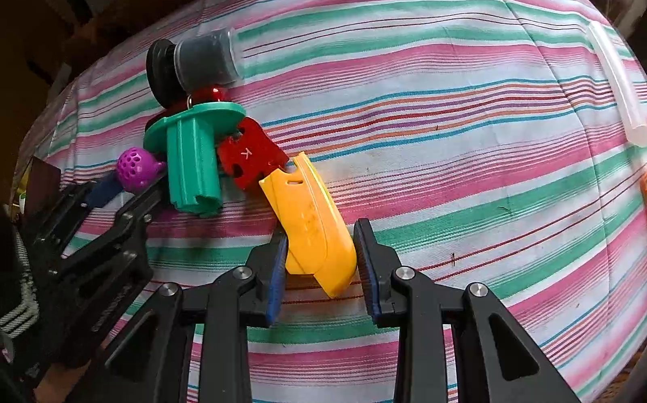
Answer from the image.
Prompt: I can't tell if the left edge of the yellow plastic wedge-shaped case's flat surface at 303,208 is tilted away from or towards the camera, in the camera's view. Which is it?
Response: Away.

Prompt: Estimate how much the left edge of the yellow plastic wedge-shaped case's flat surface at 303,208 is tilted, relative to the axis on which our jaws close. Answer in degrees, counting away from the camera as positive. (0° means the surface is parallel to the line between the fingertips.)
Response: 7

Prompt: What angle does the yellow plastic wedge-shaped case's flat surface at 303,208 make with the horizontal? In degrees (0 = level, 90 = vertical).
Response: 12 degrees.

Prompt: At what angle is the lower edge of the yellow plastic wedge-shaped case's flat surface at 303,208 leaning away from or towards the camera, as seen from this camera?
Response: 21 degrees towards.

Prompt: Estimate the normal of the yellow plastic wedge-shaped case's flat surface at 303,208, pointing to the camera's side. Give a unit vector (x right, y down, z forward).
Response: (-0.12, -0.38, -0.92)

